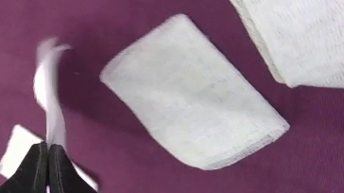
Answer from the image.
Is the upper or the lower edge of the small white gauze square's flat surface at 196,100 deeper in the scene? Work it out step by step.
Normal (right, down, forward): (-0.24, 0.42, -0.88)
Result: The lower edge.
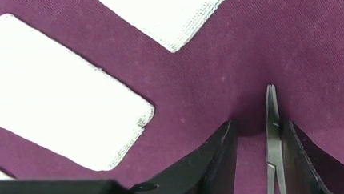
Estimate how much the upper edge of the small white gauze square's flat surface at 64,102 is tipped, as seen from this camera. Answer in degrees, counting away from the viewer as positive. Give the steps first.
Normal (right, down, forward): (-0.17, 0.48, -0.86)
Result: -33
